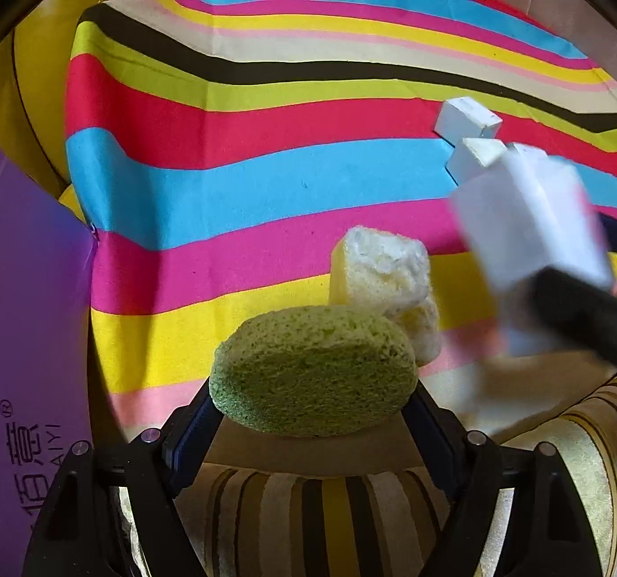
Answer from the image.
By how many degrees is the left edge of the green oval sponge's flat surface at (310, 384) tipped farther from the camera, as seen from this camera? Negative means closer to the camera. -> -1
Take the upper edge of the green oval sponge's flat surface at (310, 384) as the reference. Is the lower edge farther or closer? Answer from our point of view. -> farther
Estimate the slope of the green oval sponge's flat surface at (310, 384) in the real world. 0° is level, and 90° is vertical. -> 51 deg
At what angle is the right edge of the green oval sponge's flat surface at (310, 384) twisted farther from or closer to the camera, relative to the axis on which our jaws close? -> 1 deg farther
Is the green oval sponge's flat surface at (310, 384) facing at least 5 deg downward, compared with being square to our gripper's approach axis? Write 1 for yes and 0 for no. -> 1
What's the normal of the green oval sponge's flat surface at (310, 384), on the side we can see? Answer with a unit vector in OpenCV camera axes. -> [0.00, 0.55, -0.83]
